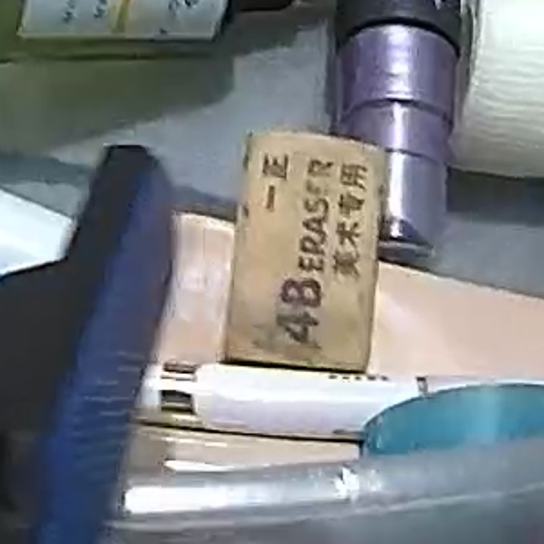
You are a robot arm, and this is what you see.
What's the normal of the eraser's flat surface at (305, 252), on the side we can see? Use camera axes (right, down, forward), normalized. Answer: x=0.07, y=-0.17, z=-0.98
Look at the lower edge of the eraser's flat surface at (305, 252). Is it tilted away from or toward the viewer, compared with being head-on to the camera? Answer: toward the viewer
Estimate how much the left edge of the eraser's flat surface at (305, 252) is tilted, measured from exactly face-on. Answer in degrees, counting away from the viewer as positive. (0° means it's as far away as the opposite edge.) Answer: -6
